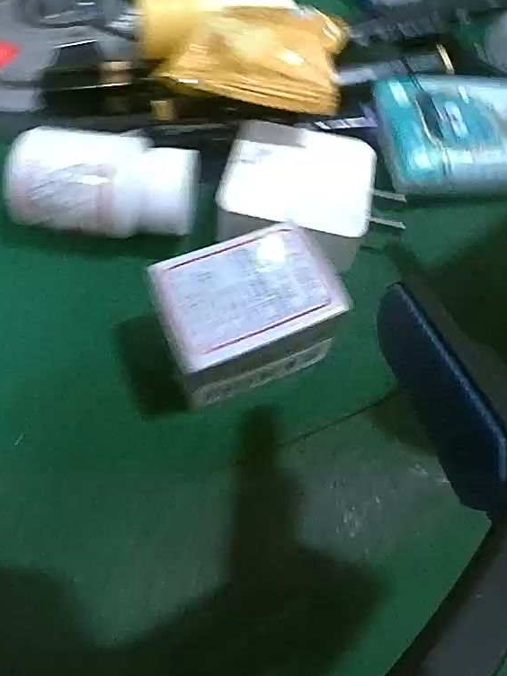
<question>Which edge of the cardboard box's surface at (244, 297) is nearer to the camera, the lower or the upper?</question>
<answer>lower</answer>
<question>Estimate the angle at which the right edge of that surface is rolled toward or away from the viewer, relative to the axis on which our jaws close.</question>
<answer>toward by 7 deg</answer>
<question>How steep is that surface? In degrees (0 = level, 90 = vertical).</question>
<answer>3 deg</answer>
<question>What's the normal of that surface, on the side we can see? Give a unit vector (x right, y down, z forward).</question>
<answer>x=0.06, y=-0.37, z=-0.93</answer>
